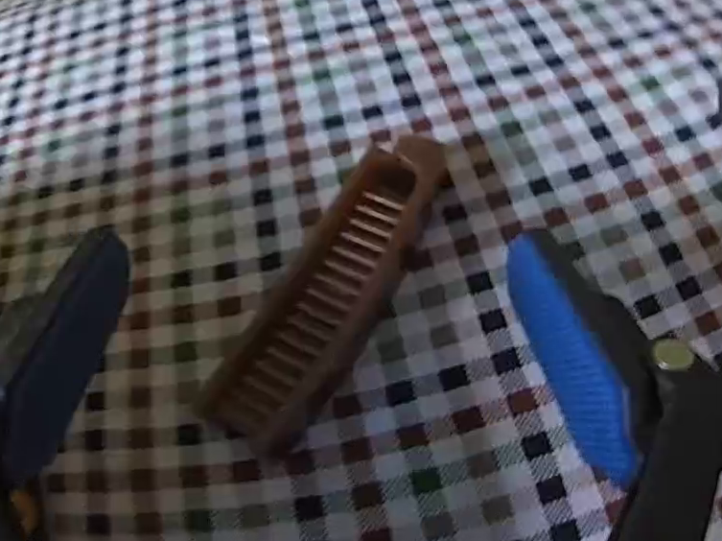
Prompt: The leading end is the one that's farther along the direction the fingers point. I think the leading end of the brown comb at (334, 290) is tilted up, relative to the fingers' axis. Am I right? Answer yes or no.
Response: yes

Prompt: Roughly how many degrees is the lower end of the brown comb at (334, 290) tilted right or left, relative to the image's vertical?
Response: left by 32°

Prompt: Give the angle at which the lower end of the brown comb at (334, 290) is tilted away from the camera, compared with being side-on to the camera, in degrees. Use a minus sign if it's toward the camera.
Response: -20

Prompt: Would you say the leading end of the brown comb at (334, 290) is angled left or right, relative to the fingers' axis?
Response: right

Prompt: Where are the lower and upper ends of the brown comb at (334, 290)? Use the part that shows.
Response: (235, 439) and (426, 136)

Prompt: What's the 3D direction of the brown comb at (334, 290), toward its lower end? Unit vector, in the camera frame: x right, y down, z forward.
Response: (-0.48, 0.80, -0.36)

